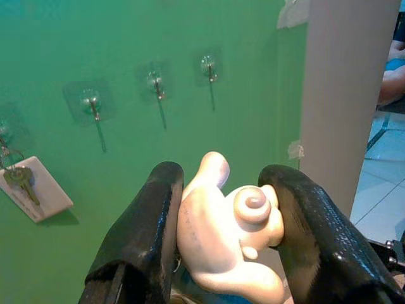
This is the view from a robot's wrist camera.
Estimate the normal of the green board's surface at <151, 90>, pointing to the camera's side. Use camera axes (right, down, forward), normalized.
x=0.57, y=0.31, z=-0.76

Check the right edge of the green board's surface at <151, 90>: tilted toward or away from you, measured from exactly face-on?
Away

